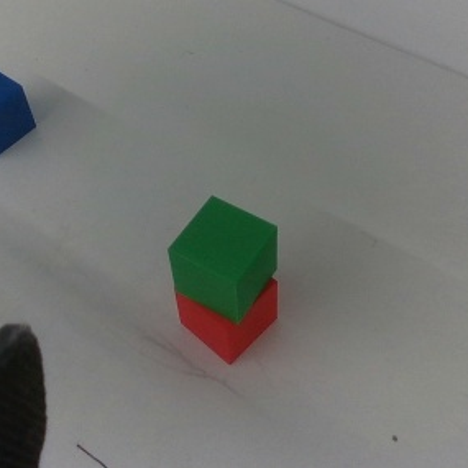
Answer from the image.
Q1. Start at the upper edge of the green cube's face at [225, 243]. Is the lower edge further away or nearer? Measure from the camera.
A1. Nearer

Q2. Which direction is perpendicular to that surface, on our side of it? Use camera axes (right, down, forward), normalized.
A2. x=-0.05, y=-0.54, z=-0.84

